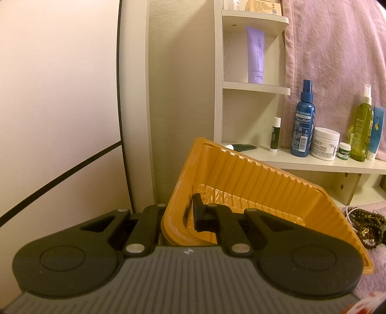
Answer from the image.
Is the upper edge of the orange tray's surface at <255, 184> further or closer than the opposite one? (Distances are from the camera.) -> Closer
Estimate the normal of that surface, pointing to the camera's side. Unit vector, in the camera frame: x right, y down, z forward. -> (-0.07, 0.22, -0.97)
